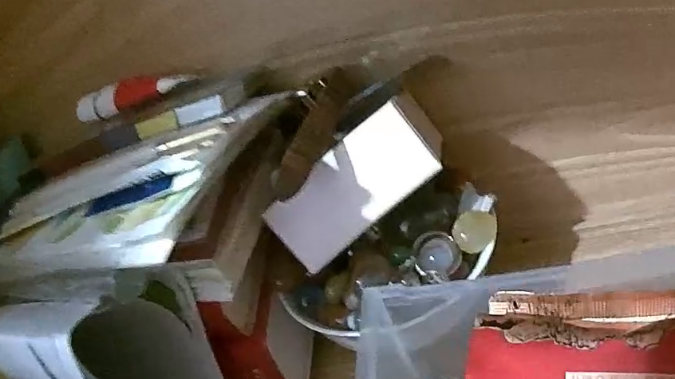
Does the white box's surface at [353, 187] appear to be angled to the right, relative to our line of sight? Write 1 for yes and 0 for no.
0
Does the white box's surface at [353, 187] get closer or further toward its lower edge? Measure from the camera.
further
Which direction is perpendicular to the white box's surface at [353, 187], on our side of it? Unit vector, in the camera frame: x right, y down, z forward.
(-0.17, 0.28, -0.94)
